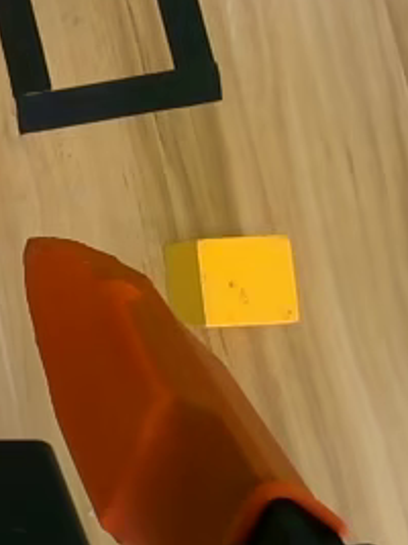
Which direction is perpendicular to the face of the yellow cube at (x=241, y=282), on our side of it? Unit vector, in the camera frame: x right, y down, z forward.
x=0.37, y=-0.08, z=-0.92
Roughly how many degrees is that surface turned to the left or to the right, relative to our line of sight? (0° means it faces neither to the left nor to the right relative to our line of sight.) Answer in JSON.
{"direction": "right", "degrees": 24}
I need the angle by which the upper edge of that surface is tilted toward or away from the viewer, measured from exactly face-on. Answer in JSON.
{"direction": "away", "degrees": 4}
